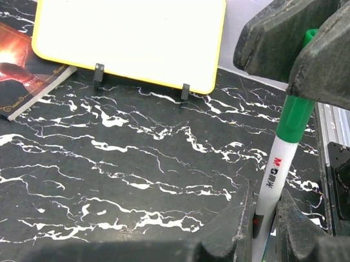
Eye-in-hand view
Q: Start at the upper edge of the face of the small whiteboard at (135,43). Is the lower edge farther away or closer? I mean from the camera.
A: Closer.
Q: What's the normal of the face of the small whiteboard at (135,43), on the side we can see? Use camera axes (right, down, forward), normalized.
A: [0.10, -0.08, -0.99]
